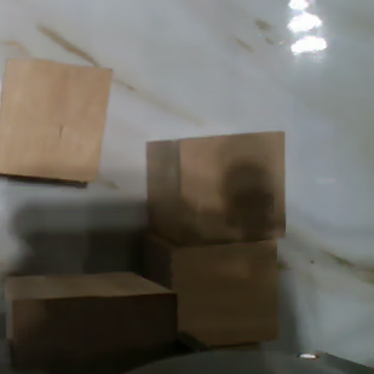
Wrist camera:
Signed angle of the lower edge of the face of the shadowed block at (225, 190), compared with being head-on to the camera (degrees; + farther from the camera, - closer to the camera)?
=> 6
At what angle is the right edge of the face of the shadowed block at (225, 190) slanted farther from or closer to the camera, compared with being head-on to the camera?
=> 25° farther
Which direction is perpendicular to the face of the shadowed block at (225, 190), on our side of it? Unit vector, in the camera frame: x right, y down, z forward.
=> [0.37, 0.08, -0.92]
